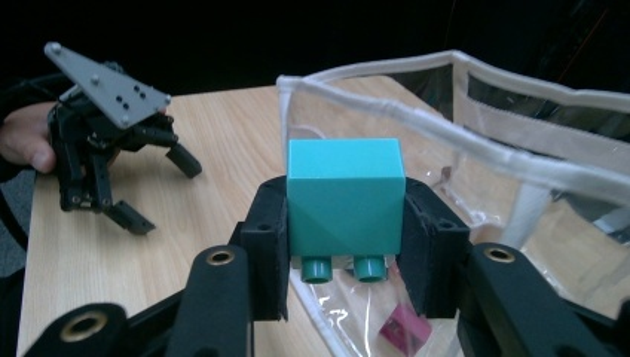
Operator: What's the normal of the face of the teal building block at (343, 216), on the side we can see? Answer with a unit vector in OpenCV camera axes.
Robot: x=0.00, y=0.19, z=-0.98
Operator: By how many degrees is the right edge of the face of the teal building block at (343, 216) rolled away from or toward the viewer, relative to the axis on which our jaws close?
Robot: 0 degrees
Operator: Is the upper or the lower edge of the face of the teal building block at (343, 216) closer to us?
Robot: upper
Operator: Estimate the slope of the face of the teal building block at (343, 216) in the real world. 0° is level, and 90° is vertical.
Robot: 60 degrees
